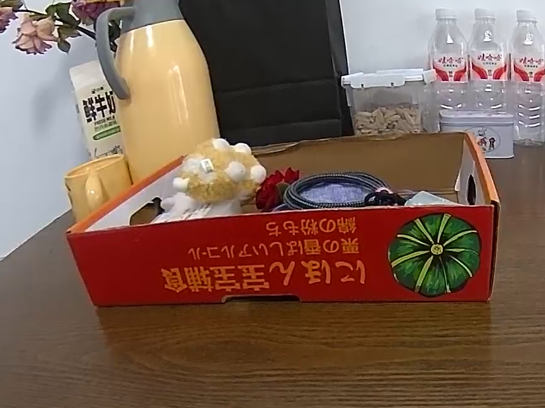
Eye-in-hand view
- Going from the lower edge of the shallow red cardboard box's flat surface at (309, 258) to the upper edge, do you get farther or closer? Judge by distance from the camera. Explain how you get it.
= Normal (right, down, forward): x=-0.28, y=0.39, z=-0.88
Result: Closer.
